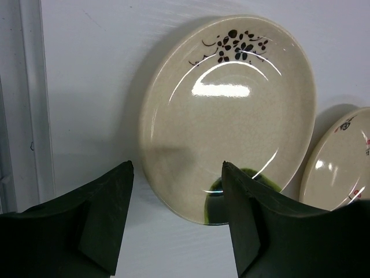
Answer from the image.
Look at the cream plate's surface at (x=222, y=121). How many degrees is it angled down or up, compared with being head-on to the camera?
14 deg down

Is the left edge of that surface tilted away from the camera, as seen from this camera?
No

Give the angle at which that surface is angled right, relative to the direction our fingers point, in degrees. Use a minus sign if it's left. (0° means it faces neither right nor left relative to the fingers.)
28

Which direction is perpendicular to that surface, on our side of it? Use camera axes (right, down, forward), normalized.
x=0.40, y=0.27, z=-0.88

